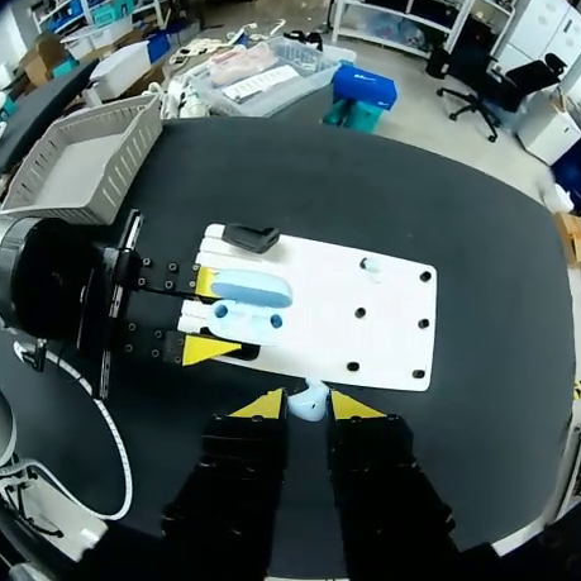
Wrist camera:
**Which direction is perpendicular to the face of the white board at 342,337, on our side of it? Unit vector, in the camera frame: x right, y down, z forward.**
(0.01, -0.28, -0.96)

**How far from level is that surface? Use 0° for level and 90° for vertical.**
0°

